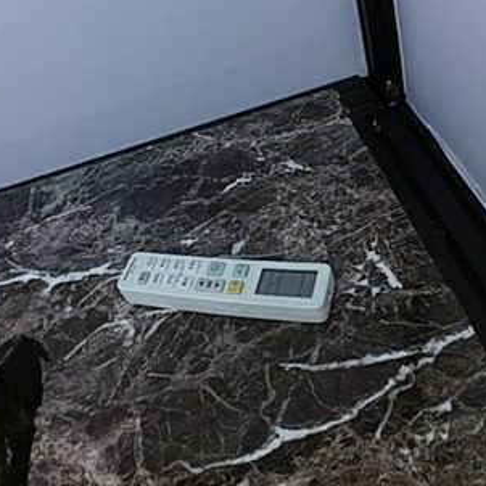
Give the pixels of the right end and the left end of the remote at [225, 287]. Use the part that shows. [332, 294] and [118, 276]
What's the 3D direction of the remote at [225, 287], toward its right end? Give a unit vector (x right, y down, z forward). (0.94, 0.04, -0.35)
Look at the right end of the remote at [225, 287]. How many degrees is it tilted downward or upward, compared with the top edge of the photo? Downward by 5°.
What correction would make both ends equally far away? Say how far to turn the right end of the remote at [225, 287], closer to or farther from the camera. Turn it farther from the camera by 23°.
